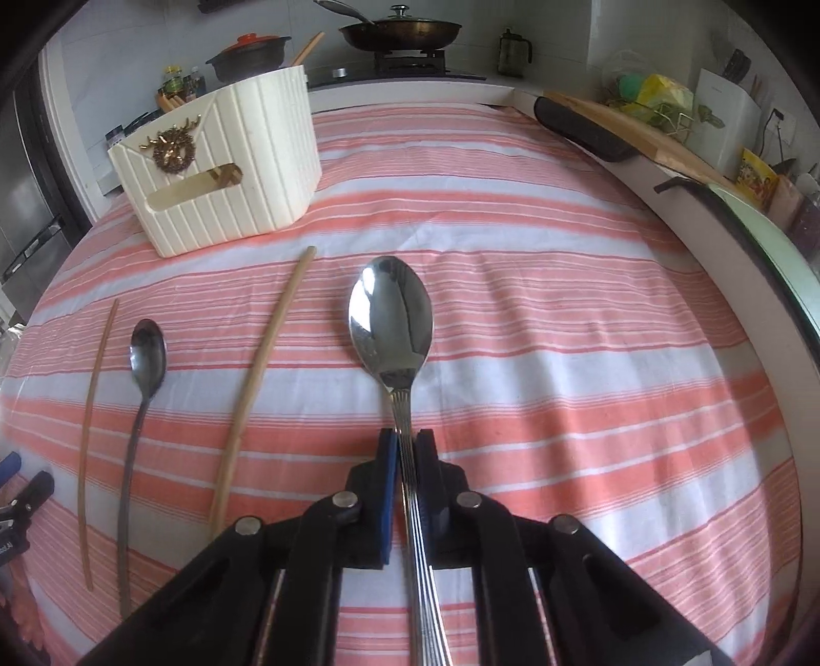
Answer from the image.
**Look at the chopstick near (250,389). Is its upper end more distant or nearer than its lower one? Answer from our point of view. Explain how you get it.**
Ends: upper (311,245); lower (211,539)
Axis, lower to upper (right, down, forward): x=0.10, y=-0.80, z=0.60
Result: More distant

